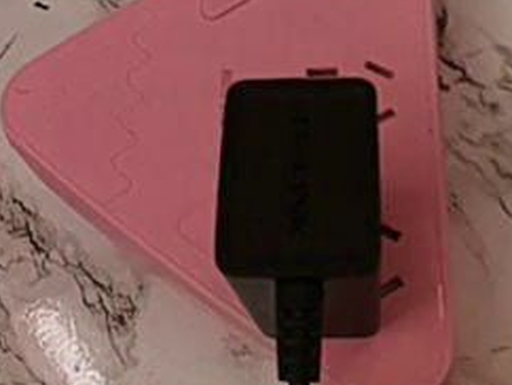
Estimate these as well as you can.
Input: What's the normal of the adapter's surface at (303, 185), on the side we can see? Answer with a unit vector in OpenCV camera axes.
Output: [-0.17, -0.40, -0.90]
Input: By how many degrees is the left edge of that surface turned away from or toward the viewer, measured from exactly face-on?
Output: away by 7 degrees
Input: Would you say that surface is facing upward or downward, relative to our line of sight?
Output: up
